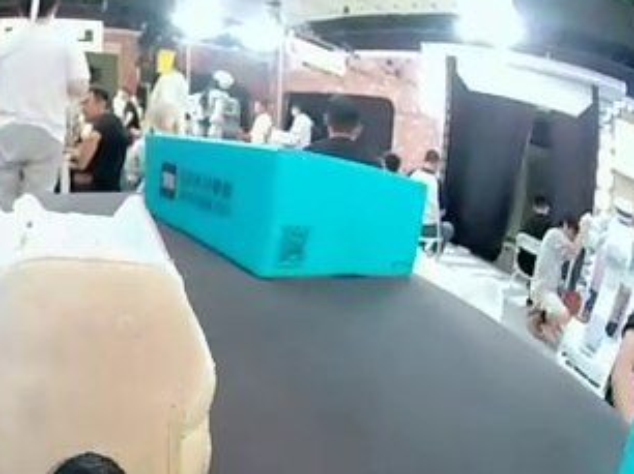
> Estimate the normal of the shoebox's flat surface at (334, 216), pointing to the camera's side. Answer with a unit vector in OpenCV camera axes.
[0.66, 0.27, -0.70]
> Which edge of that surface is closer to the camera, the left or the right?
left
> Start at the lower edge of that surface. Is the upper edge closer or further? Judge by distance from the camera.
closer
